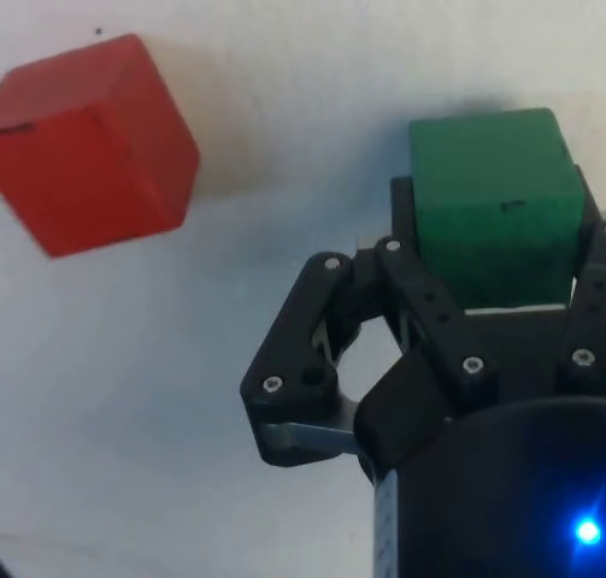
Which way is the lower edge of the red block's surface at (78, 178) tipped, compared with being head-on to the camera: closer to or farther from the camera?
farther from the camera
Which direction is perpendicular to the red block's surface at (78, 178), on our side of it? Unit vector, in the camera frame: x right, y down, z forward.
[-0.04, 0.70, -0.72]
